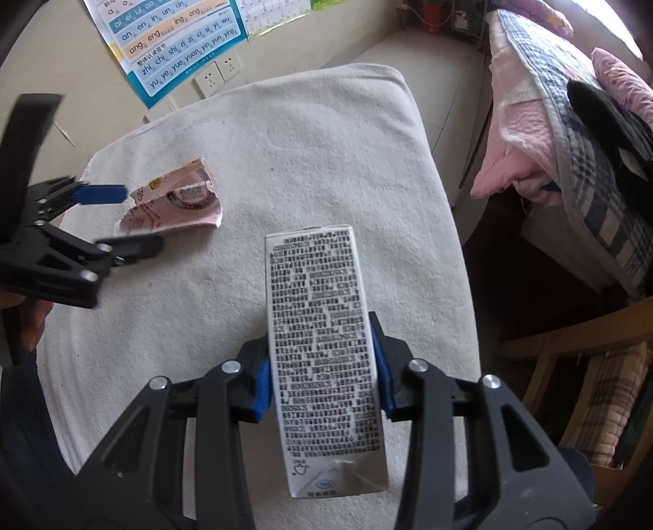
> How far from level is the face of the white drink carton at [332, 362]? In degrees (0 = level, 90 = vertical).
3 degrees
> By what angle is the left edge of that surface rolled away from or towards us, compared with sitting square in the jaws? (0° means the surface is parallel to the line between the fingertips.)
5 degrees away from us
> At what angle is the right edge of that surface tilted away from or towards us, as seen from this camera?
3 degrees towards us
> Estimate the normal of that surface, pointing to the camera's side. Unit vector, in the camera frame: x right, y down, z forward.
x=-0.07, y=-0.35, z=-0.94
